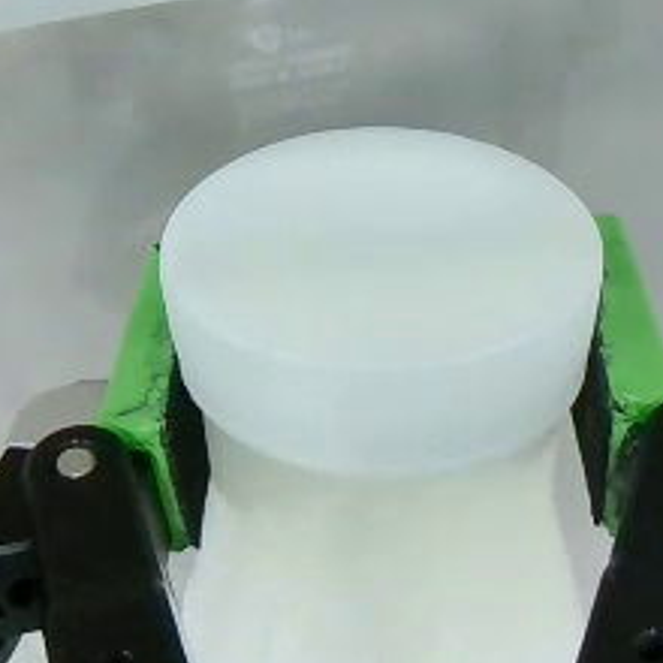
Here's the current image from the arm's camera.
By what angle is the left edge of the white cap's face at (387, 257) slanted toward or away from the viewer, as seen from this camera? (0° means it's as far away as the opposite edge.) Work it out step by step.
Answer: Normal (right, down, forward): [-0.04, -0.67, -0.74]
Result: 1 degree away
